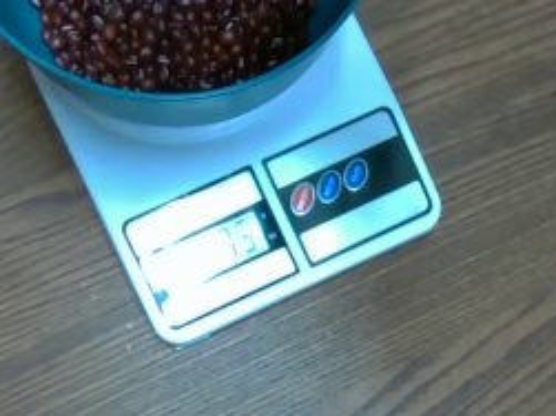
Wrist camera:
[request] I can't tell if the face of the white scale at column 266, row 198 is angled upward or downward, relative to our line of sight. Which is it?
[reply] Up
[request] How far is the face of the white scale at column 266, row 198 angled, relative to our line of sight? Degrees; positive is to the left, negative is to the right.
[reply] -4
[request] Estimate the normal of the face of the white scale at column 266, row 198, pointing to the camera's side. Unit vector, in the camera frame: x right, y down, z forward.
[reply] [0.09, -0.24, -0.97]
